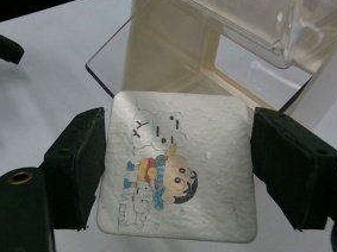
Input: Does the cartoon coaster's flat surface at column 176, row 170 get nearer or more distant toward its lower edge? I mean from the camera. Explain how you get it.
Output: Normal (right, down, forward): x=0.02, y=-0.38, z=-0.92
Result: Nearer.
